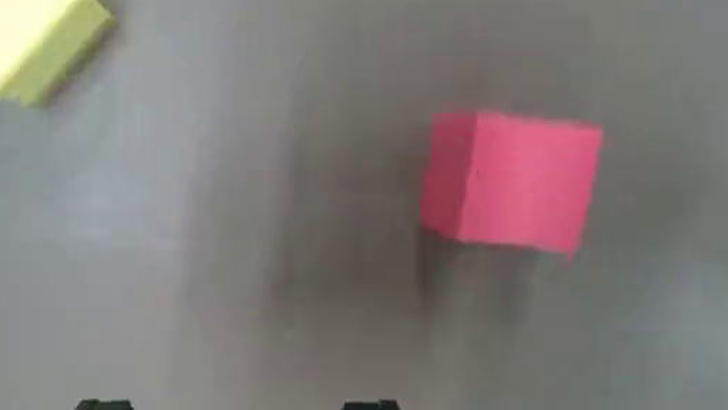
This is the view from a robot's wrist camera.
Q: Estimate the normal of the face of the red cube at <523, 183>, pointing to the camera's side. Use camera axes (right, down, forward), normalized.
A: x=0.25, y=0.14, z=-0.96
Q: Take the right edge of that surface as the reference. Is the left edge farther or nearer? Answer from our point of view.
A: nearer
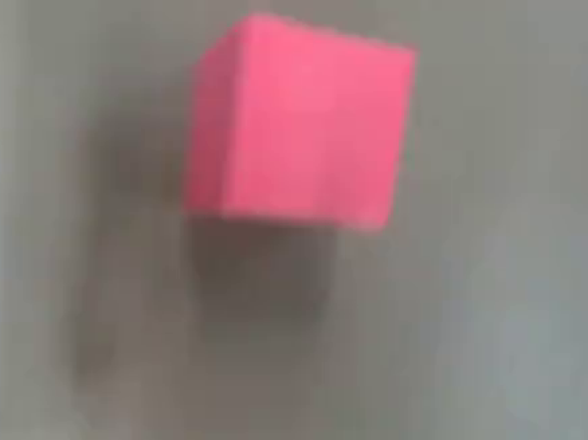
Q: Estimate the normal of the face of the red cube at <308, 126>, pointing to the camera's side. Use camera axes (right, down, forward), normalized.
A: x=0.44, y=0.02, z=-0.90
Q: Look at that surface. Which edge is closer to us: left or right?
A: left
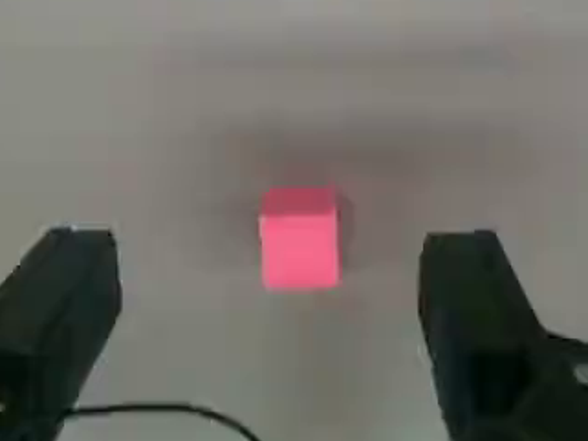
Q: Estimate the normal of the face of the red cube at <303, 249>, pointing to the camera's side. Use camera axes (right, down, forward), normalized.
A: x=-0.07, y=0.44, z=-0.90
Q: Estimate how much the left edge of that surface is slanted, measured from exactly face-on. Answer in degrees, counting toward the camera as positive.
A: -4
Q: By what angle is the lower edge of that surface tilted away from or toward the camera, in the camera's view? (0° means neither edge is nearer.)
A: 28 deg away
